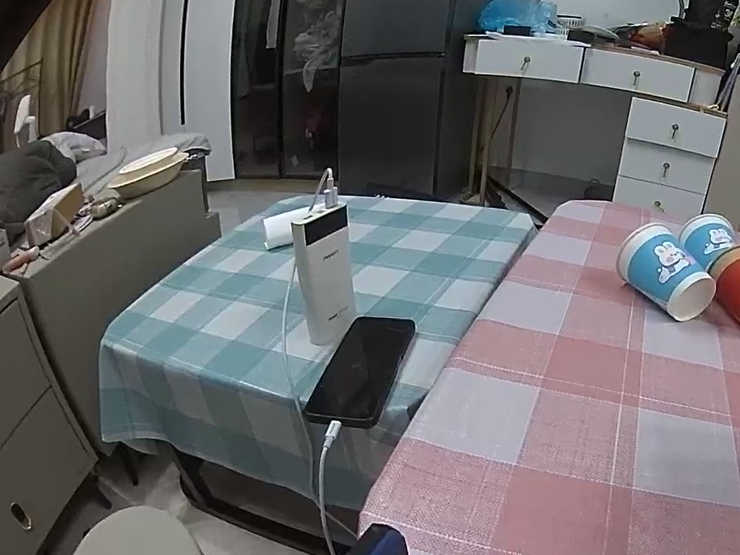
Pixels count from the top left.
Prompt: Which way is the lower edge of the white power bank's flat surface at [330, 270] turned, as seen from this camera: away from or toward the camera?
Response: Away from the camera.

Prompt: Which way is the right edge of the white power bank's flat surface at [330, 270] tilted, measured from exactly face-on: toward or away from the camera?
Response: Away from the camera.

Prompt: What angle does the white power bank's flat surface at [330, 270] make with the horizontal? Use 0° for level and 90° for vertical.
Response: 88°.

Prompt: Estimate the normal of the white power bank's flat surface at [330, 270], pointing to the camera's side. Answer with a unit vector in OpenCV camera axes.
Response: (0.73, 0.21, -0.65)

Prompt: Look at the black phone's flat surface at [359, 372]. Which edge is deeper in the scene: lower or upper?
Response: The upper edge.

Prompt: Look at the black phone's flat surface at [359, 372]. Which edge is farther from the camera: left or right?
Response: The left edge.

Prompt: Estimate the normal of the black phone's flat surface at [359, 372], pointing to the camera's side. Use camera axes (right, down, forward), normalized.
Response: (-0.09, -0.89, -0.46)

